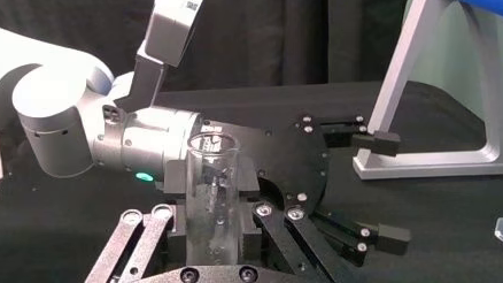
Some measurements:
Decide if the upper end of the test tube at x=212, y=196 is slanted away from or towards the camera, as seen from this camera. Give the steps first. Ends: upper x=214, y=132; lower x=210, y=267
Axis, lower to upper (right, down, forward): [0.03, -1.00, -0.07]
Result: towards
